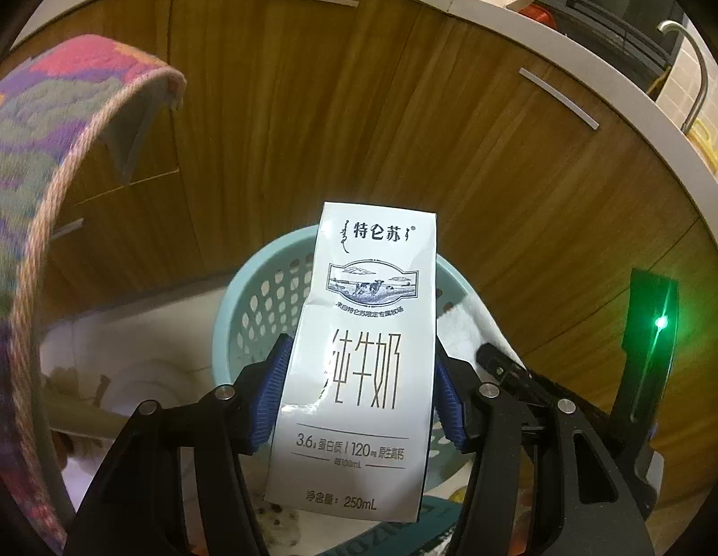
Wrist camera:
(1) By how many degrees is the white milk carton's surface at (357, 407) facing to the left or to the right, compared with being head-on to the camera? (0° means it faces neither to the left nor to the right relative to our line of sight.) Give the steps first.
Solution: Normal (right, down, forward): x=-0.01, y=-0.48, z=-0.88
Result: left by 1 degree
